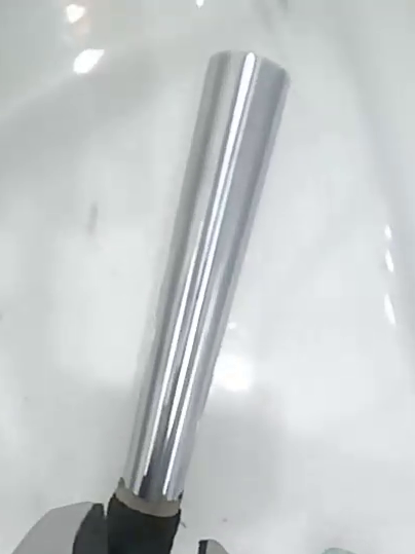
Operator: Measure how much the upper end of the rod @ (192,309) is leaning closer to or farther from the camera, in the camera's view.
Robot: Farther from the camera by 5°
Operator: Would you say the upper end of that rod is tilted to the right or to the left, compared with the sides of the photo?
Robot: To the right
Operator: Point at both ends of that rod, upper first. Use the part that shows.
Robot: (250,52) and (149,502)
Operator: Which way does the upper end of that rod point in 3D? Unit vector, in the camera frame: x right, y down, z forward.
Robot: [0.23, -0.97, 0.13]
